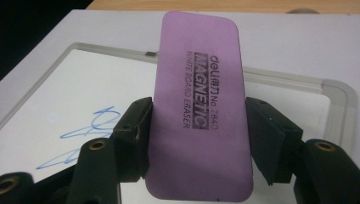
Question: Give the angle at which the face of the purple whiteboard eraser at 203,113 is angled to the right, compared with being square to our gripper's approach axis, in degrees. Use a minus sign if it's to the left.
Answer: 4

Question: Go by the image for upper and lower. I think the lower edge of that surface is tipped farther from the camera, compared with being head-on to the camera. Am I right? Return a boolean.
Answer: false

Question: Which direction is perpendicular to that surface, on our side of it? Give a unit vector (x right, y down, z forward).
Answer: [0.06, -0.31, -0.95]

